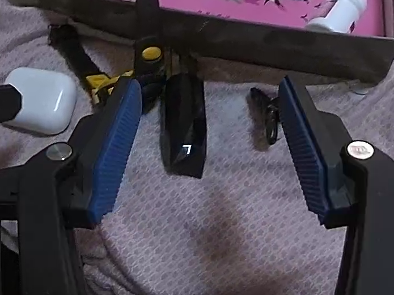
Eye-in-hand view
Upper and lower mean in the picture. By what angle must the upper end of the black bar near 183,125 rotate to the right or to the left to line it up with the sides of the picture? 0 degrees
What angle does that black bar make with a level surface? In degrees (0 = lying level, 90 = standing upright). 1 degree
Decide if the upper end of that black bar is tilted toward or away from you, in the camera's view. Away
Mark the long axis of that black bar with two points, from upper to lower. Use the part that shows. 184,72 and 183,178
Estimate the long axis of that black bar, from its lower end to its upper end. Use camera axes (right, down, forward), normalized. (-0.02, -0.92, 0.38)
